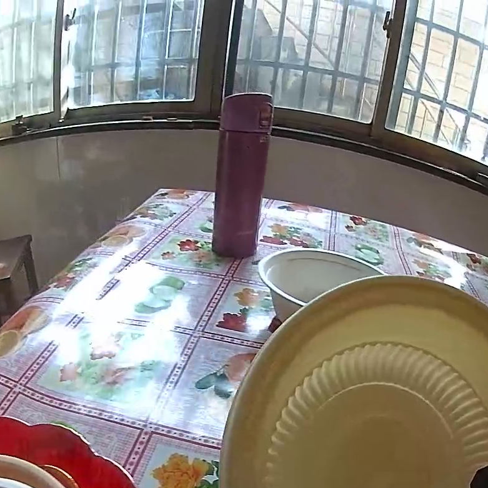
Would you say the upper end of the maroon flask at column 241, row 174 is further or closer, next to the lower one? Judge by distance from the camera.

closer

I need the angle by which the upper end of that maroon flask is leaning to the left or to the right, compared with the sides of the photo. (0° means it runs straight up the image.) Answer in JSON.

{"direction": "right", "degrees": 8}

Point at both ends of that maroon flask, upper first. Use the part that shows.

column 253, row 91 and column 230, row 259

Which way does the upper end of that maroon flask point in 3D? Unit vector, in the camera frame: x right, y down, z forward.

x=0.12, y=-0.91, z=-0.40

